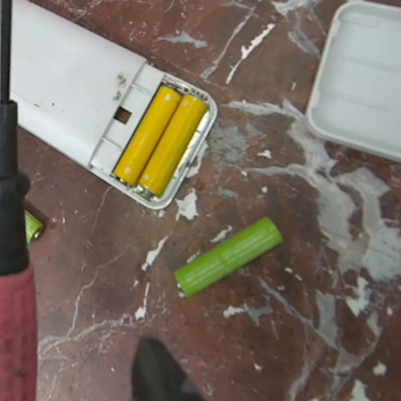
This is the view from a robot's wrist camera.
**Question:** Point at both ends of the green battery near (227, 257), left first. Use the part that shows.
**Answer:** (179, 286) and (277, 228)

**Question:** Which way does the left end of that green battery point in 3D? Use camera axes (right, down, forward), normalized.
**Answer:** (-0.84, 0.53, -0.06)

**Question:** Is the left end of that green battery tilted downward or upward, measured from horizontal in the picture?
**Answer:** down

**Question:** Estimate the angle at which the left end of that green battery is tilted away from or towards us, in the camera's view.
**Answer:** towards by 3°

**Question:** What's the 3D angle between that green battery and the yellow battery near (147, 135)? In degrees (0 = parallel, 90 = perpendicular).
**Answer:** 28°

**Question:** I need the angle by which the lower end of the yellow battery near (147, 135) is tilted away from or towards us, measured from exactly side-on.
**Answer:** towards by 7°

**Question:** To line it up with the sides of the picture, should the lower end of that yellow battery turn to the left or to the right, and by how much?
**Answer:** turn it right by 29°

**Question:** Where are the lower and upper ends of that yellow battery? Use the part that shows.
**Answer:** (122, 180) and (172, 89)

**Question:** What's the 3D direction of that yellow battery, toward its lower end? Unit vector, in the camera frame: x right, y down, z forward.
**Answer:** (-0.50, 0.87, -0.07)

